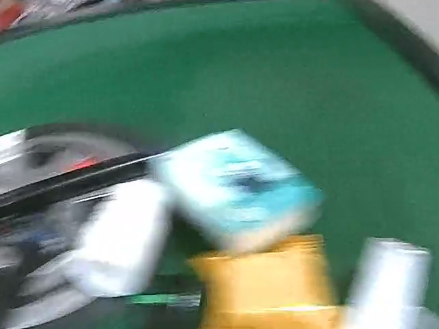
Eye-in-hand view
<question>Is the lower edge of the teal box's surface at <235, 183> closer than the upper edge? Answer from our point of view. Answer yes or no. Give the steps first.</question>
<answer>Normal (right, down, forward): (-0.04, -0.77, -0.64)
Result: Yes</answer>
